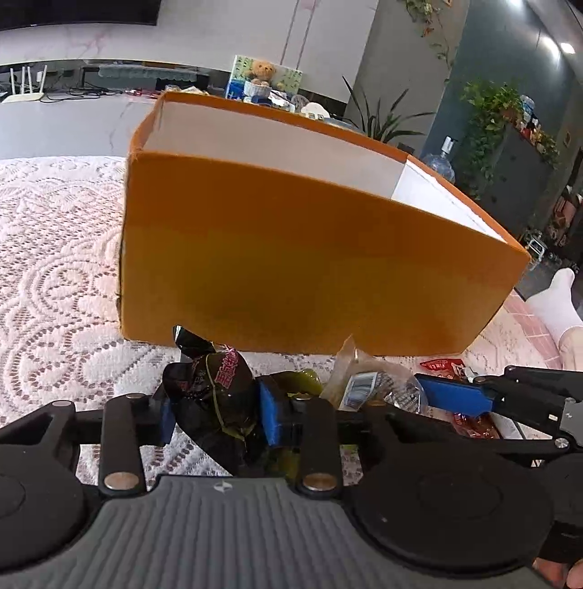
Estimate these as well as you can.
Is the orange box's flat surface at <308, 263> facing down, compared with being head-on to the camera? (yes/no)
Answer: yes
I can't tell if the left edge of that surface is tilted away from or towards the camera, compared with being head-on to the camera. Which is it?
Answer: towards the camera
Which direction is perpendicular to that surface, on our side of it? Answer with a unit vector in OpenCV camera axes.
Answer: [0.24, 0.65, -0.72]
